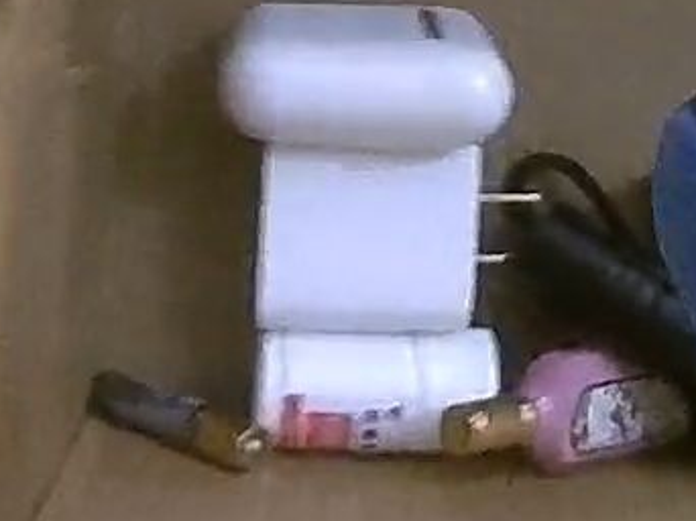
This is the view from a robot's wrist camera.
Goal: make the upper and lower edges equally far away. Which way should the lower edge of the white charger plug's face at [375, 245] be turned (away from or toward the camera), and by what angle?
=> Turn it toward the camera by 11°.
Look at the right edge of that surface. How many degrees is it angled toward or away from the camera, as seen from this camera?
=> Away from the camera by 6°.
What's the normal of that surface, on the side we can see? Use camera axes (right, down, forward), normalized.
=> (0.08, 0.19, -0.98)
